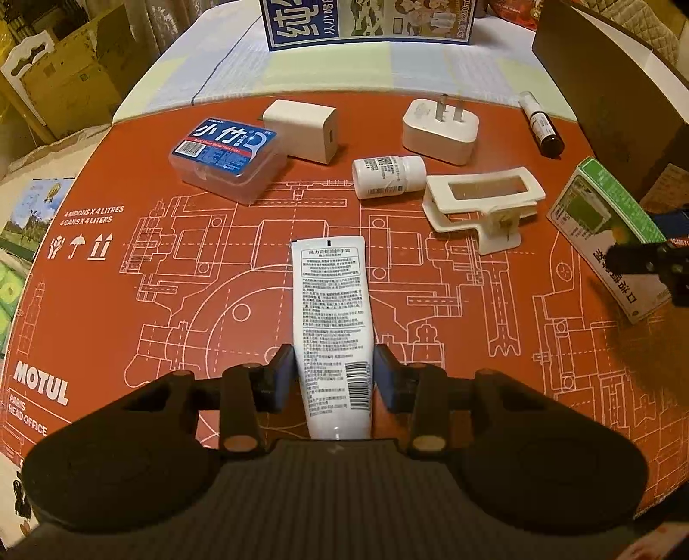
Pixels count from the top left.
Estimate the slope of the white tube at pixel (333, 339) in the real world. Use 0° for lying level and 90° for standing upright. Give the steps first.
Ends: upper (326, 237); lower (341, 440)
Axis, lower to upper (right, down, forward): x=-0.09, y=-0.87, z=0.49
Up: x=-0.03, y=-0.42, z=-0.91
Result: 4 degrees

